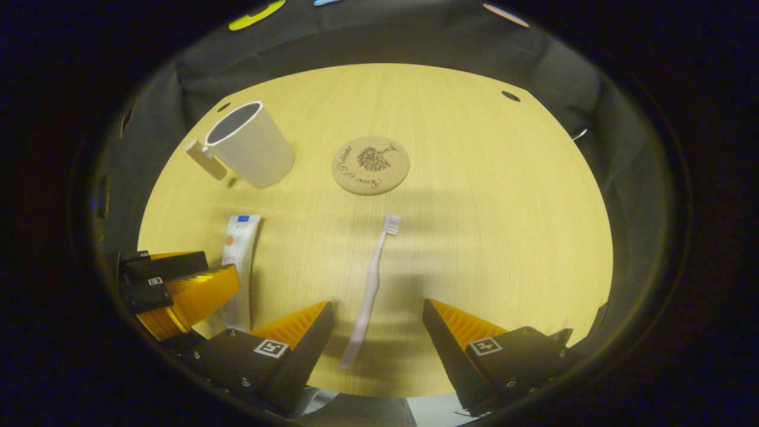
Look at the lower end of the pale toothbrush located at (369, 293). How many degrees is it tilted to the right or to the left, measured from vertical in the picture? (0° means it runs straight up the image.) 14° left.
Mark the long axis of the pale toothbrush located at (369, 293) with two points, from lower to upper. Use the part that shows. (348, 369) and (388, 213)
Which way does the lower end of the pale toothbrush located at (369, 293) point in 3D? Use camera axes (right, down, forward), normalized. (-0.20, 0.90, -0.39)
